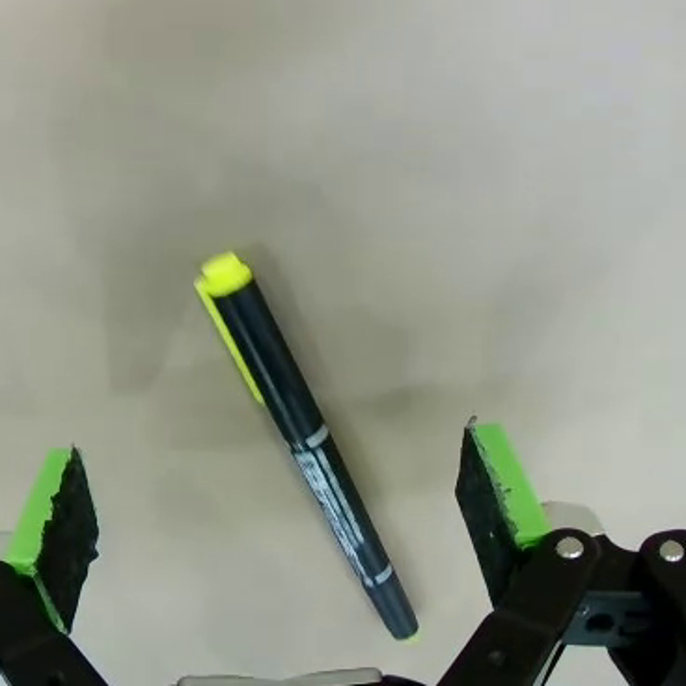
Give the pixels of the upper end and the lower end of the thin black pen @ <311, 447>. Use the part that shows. <215, 258> and <410, 636>
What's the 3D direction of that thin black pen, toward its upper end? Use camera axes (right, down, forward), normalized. x=-0.37, y=-0.82, z=-0.43
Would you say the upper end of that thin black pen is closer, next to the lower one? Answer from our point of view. Yes.
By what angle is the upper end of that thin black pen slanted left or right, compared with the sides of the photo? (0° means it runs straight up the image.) 27° left.
